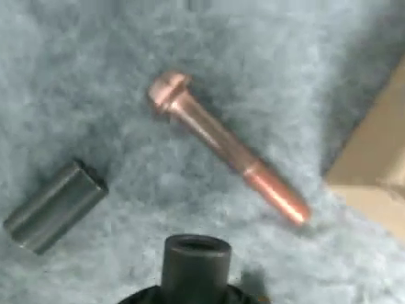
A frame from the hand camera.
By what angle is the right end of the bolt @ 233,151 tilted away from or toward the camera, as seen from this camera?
8° away from the camera.
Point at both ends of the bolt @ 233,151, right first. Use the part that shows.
309,219 and 153,81
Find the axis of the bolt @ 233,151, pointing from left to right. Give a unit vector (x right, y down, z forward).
[0.76, 0.65, 0.07]
